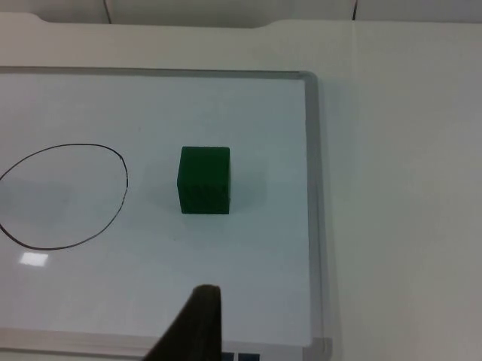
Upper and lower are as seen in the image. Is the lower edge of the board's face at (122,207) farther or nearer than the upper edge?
nearer
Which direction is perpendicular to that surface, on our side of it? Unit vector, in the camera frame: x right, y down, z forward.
(-0.04, -0.66, -0.75)
